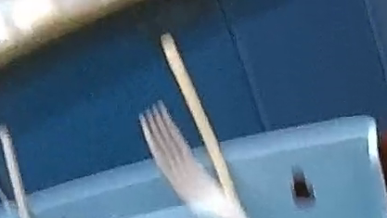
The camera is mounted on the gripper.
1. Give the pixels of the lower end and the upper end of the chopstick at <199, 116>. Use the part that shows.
<234, 199> and <163, 34>
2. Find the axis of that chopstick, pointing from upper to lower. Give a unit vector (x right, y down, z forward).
[0.38, 0.90, -0.21]
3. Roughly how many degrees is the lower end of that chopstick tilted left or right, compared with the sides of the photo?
right by 23°
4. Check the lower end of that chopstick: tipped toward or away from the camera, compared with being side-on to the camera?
toward
